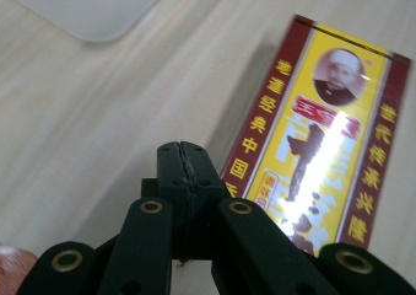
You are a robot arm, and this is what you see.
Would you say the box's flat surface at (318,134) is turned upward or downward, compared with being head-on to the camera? Up.
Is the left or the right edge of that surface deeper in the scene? Right.
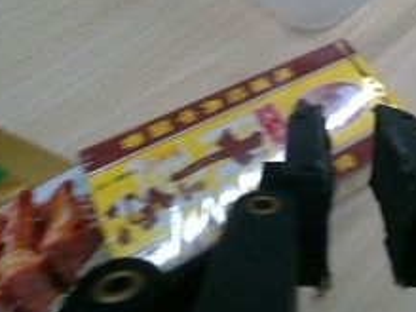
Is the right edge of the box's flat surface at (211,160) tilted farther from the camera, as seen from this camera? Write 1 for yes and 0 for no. 0
